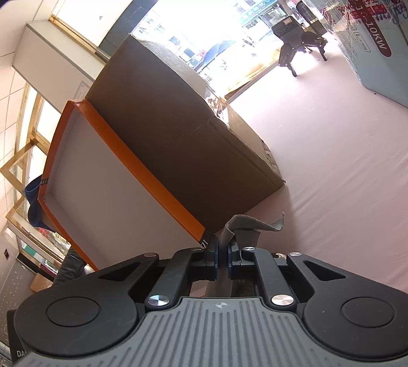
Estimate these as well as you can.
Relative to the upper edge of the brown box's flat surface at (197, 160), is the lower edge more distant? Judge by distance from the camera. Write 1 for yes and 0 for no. 1
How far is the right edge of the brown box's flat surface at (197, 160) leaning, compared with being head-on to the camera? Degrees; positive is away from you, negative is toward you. 1
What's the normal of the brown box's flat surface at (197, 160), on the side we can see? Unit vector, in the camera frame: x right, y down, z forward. x=0.04, y=0.56, z=-0.82
